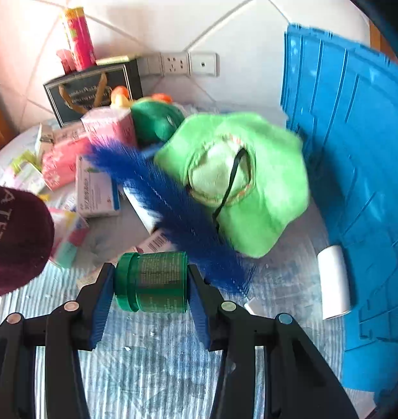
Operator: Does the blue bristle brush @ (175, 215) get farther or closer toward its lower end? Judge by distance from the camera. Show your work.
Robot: Ends: lower (247, 294); upper (100, 138)
Axis, upper to lower (right, down, forward): [0.69, 0.70, -0.18]
Result: Closer.
